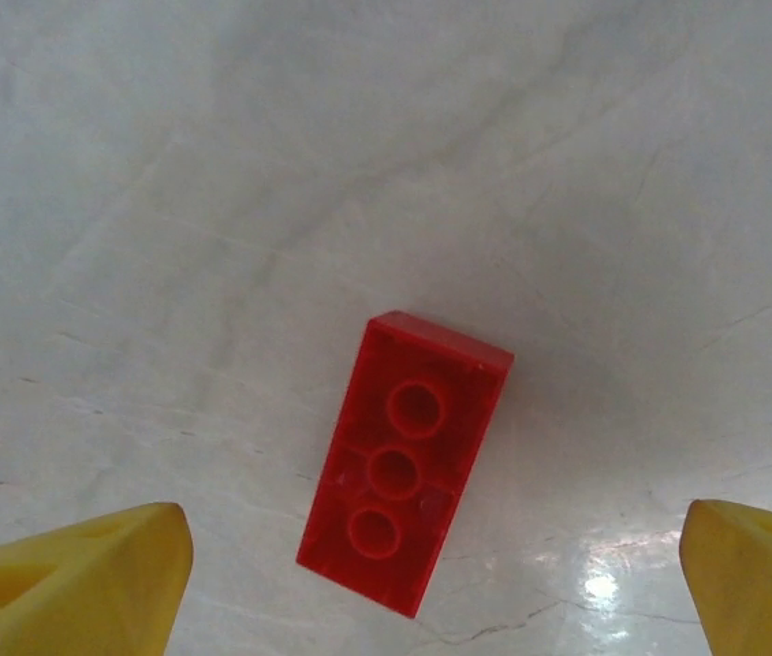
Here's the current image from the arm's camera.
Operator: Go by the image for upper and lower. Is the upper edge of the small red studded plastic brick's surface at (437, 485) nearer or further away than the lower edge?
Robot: nearer
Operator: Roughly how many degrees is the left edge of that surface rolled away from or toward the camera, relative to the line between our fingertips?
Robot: away by 13°
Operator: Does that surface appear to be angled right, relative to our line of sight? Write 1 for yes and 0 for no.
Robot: 0
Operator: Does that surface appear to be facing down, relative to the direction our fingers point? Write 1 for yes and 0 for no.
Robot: 0
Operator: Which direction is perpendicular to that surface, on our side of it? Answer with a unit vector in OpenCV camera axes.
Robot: x=-0.30, y=0.15, z=-0.94
